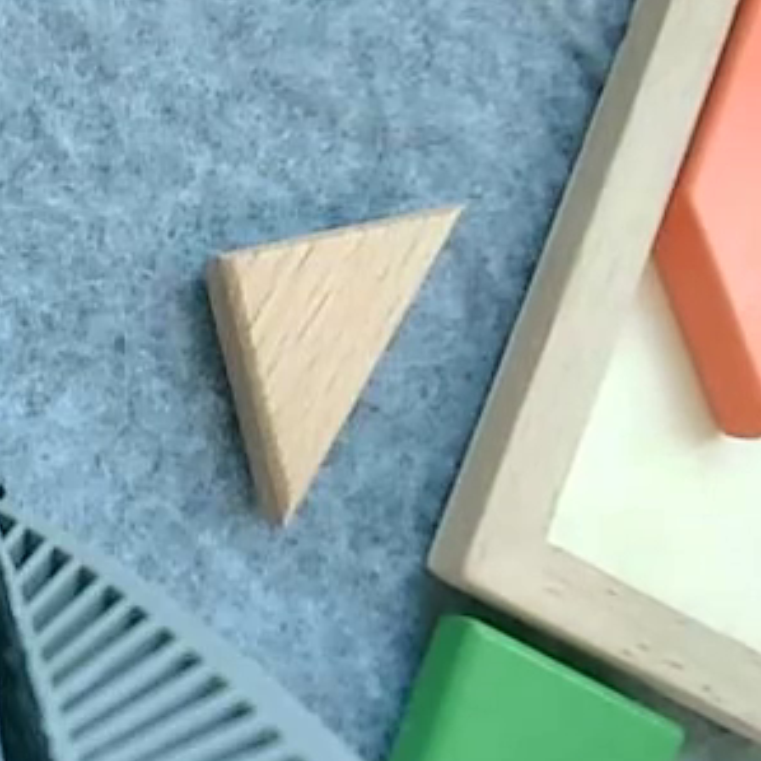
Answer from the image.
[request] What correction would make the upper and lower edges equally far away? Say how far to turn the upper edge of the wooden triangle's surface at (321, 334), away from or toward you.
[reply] turn it 7 degrees toward me
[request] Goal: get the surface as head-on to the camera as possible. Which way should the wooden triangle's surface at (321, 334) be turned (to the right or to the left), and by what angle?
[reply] turn it 27 degrees left
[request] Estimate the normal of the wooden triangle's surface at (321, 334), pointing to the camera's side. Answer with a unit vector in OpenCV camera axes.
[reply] [0.49, -0.07, -0.87]
